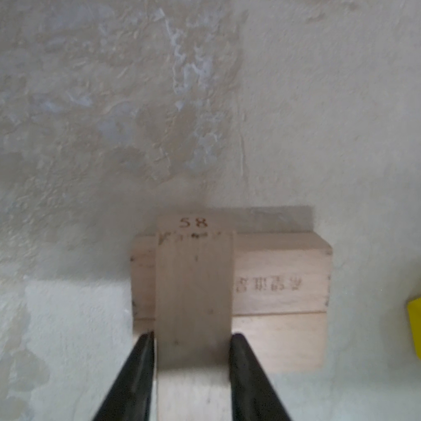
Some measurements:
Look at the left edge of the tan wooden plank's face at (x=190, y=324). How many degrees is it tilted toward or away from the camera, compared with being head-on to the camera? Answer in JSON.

{"direction": "toward", "degrees": 4}

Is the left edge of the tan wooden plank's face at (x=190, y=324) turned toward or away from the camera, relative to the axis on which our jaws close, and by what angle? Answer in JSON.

{"direction": "toward", "degrees": 3}

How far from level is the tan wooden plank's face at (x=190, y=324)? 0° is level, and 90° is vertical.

4°.

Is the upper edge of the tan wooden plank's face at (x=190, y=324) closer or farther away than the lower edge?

Closer.

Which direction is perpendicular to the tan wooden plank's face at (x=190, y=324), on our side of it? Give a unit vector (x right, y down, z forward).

(0.12, 0.24, -0.96)

